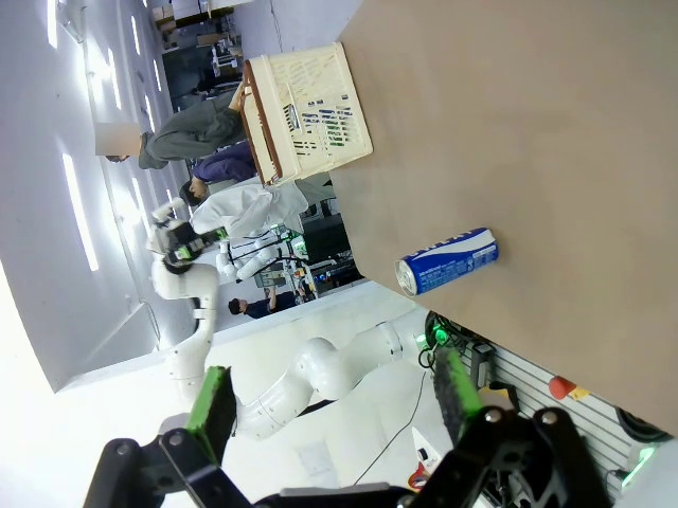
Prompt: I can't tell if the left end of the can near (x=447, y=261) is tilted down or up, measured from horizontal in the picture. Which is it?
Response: Down.

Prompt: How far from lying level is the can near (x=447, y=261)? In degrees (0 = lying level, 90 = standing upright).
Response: 87 degrees.

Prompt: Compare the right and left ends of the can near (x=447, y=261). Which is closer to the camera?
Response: Left.

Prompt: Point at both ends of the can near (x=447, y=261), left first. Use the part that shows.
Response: (x=399, y=282) and (x=495, y=239)

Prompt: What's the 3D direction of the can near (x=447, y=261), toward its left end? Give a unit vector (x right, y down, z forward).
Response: x=-0.91, y=0.36, z=-0.21

